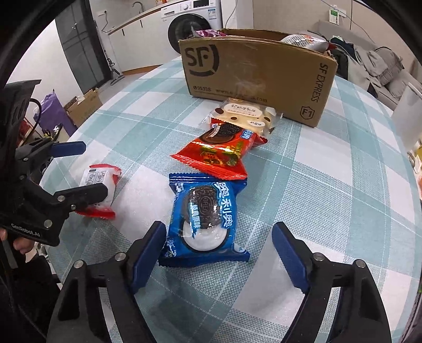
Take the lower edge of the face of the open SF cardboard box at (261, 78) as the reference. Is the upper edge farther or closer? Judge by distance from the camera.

Closer

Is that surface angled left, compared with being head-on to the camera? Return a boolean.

True

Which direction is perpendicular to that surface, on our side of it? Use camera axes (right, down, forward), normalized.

x=-0.48, y=0.76, z=-0.44

